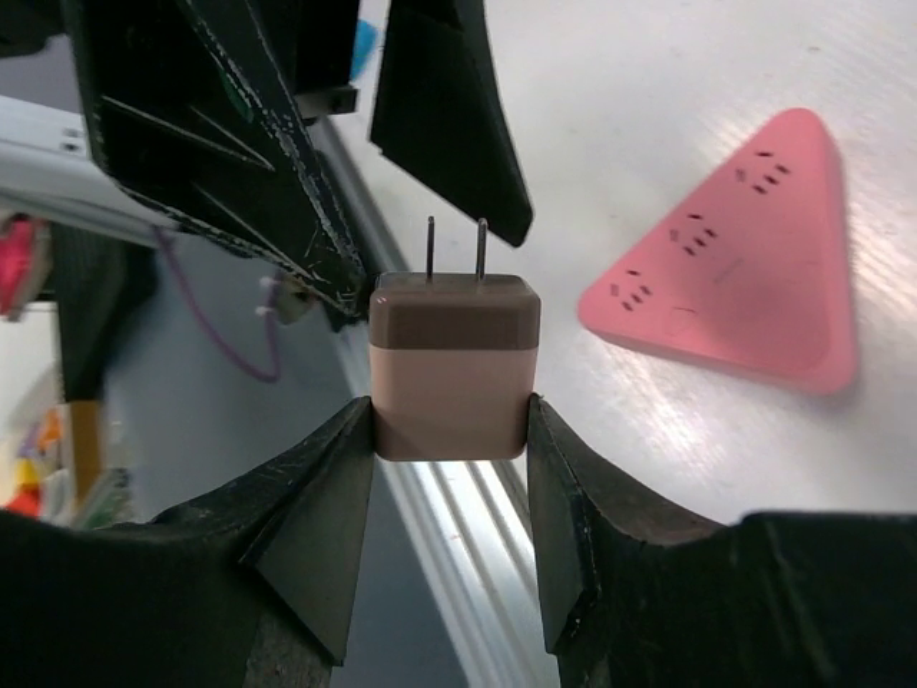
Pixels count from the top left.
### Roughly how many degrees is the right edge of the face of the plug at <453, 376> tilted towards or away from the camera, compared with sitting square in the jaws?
away from the camera by 4 degrees

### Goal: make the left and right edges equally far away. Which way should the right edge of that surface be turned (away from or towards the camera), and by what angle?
turn it towards the camera by 2 degrees

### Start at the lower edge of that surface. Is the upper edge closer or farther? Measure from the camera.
closer

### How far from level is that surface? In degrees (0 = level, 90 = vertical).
50 degrees

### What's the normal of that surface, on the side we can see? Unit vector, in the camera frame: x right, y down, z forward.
x=0.04, y=0.30, z=-0.95

